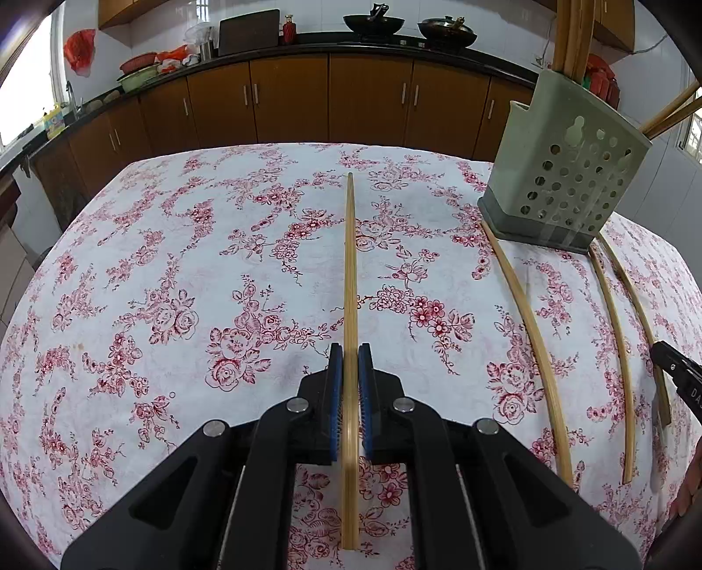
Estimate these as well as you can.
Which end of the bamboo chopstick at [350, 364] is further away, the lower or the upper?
upper
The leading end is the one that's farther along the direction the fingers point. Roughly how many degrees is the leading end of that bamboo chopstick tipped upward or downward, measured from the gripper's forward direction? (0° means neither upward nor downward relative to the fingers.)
36 degrees up
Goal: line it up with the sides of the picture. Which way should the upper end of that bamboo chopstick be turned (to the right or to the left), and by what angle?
0 degrees
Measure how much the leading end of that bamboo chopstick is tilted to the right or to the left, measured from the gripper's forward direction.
0 degrees
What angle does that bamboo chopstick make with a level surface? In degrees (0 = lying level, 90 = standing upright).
0 degrees
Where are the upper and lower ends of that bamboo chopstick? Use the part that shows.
[350, 172] and [350, 550]
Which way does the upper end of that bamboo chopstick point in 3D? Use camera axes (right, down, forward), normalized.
x=0.00, y=-0.78, z=0.62
